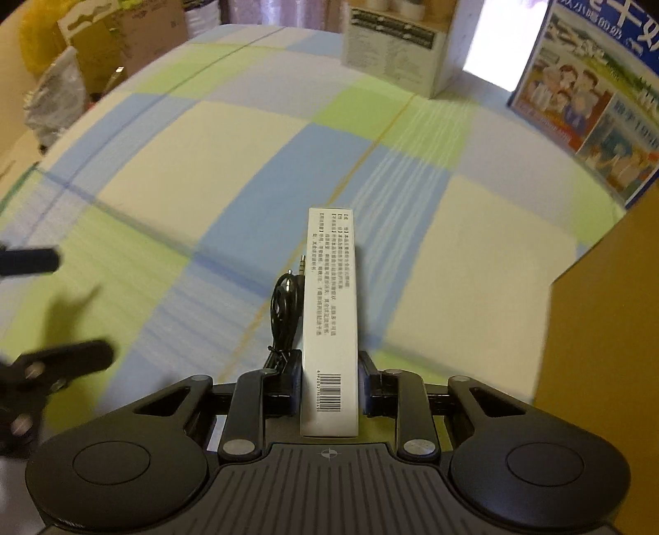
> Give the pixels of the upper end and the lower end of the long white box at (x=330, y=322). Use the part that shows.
(x=328, y=207) and (x=331, y=437)
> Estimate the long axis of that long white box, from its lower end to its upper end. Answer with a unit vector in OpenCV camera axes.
[-0.01, -0.81, 0.59]
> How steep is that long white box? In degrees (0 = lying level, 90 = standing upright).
8°
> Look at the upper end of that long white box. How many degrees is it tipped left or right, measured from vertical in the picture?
1° left
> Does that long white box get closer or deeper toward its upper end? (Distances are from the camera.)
Deeper
